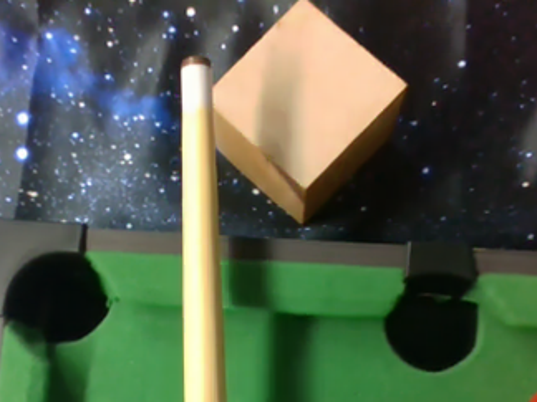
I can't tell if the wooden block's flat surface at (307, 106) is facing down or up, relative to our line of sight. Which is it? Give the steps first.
Normal (right, down, forward): x=-0.05, y=-0.25, z=-0.97
Result: up
